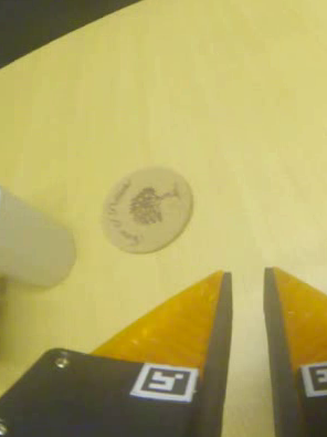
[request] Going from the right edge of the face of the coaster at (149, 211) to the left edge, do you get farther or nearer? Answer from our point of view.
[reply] farther
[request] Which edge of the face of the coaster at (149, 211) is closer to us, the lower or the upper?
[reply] the lower edge
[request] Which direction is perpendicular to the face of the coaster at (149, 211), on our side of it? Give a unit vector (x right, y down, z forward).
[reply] x=-0.42, y=-0.42, z=-0.80
